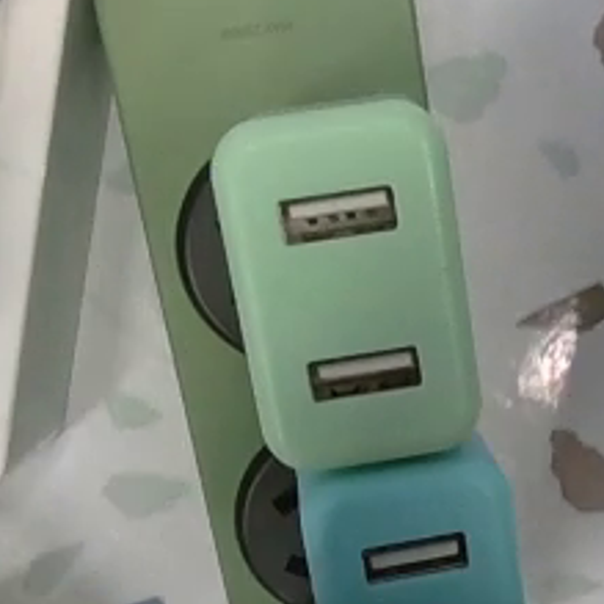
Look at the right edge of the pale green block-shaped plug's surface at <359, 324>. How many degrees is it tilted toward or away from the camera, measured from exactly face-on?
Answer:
away by 3°
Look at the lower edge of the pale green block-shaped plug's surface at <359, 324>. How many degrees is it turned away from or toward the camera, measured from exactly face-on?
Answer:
away by 10°
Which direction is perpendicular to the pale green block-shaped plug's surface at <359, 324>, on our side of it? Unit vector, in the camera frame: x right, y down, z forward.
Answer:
(0.00, 0.16, -0.99)
